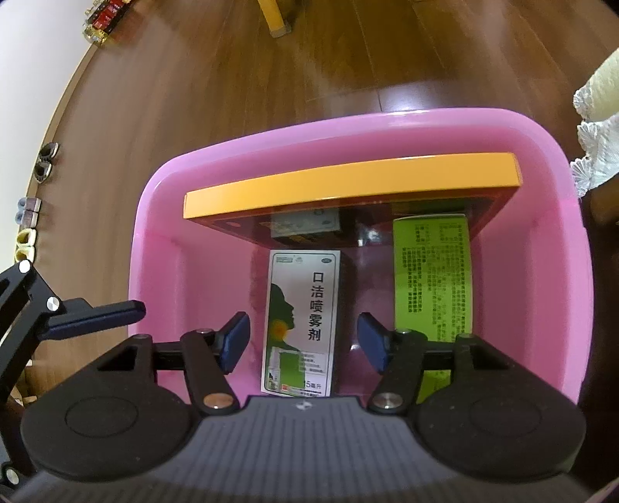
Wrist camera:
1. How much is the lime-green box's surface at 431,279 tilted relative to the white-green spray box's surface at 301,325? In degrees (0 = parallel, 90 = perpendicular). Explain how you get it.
Normal (right, down, forward): x=-0.35, y=-0.14, z=-0.93
Other normal: x=-0.34, y=-0.12, z=-0.93
Result: 1 degree
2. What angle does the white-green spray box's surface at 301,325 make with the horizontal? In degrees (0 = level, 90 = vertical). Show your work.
Normal (right, down, forward): x=-0.34, y=-0.12, z=-0.93
Up: x=-0.35, y=-0.17, z=-0.92
Result: 3 degrees
